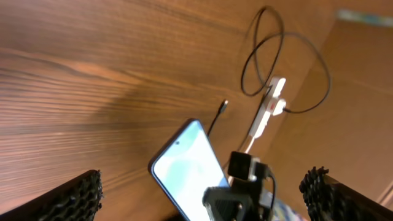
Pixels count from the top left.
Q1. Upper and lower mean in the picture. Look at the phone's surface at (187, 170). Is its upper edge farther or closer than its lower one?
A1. closer

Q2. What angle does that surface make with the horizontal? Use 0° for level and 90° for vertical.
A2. 21°

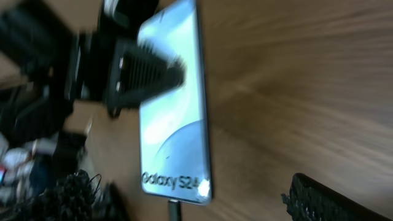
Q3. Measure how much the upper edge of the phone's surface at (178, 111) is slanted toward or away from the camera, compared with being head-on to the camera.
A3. 3° away from the camera

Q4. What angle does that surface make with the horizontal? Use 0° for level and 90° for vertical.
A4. 16°

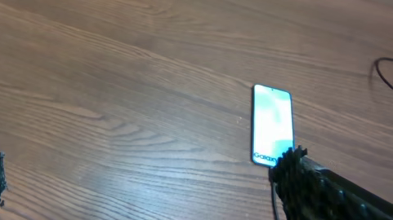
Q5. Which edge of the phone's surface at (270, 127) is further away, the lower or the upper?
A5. the upper edge

